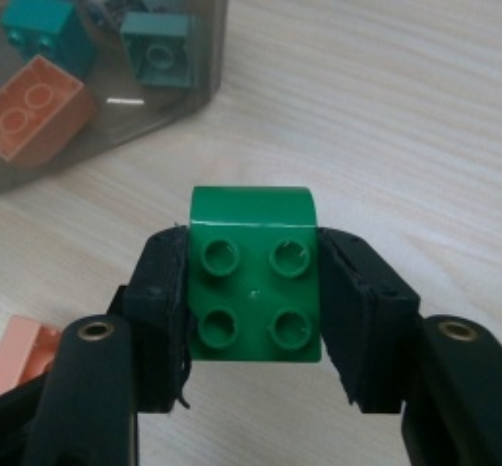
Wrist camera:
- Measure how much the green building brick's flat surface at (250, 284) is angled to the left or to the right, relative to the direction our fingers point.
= left by 4°
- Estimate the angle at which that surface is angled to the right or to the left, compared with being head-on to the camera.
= right by 2°
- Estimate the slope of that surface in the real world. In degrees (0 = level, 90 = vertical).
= 20°
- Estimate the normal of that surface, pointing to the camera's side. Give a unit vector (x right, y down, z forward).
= x=0.03, y=0.01, z=-1.00
